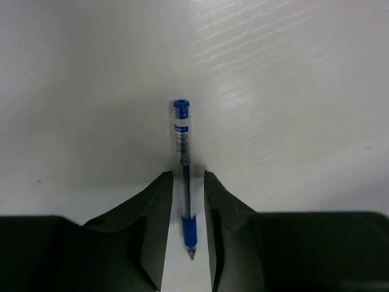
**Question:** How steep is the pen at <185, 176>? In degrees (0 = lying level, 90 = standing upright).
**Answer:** 1 deg

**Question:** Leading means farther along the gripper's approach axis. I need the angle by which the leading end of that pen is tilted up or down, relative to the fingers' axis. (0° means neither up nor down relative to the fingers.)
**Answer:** up by 72 deg

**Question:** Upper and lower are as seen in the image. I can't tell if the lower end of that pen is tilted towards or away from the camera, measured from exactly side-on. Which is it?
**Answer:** away

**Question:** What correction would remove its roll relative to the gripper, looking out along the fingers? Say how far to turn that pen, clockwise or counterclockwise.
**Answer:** turn it clockwise by 1 deg

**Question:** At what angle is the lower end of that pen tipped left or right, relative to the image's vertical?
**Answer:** right by 4 deg

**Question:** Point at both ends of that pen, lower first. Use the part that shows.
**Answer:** <191, 260> and <180, 99>

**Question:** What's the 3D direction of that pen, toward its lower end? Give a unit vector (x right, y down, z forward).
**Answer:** x=0.03, y=0.85, z=0.52

